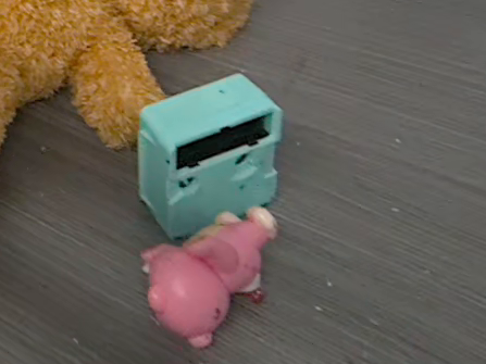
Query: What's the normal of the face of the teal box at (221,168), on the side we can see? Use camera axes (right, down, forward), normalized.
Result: (0.56, 0.56, -0.60)
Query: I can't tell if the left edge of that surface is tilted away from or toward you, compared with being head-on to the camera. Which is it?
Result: toward
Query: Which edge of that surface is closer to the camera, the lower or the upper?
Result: upper
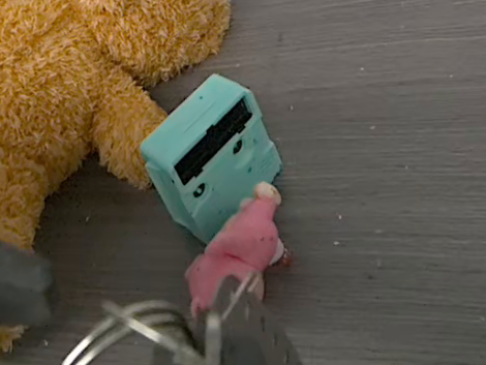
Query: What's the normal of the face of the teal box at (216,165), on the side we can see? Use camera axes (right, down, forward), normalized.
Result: (0.61, 0.36, -0.70)
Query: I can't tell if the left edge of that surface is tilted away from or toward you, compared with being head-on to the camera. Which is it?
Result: toward
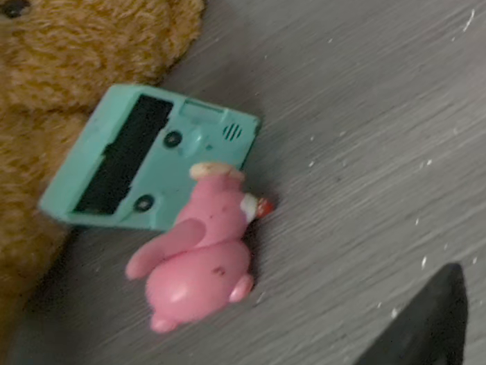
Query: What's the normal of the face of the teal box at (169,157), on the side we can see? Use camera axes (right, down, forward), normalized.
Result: (0.38, 0.15, -0.91)
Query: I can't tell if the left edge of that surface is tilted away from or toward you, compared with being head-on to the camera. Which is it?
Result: toward
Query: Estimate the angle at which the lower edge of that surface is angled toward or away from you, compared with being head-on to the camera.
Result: away by 7°
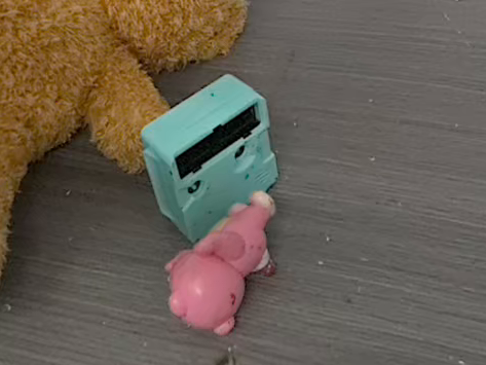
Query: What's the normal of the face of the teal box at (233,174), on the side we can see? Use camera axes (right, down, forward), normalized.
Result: (0.60, 0.43, -0.67)
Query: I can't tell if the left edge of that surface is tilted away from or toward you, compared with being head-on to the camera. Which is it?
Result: toward
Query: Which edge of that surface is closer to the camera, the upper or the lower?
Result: upper
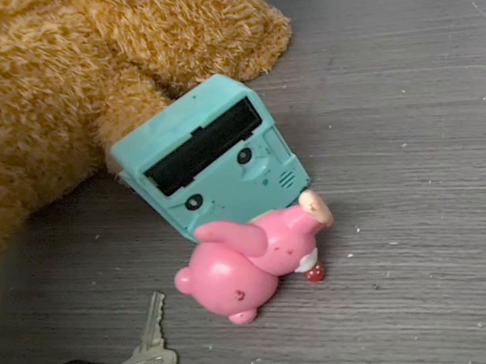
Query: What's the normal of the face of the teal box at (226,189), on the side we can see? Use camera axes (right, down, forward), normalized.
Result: (0.42, 0.27, -0.86)
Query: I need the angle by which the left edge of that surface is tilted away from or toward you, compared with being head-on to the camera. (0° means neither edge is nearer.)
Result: toward by 25°
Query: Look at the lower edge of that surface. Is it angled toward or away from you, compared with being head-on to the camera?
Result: away
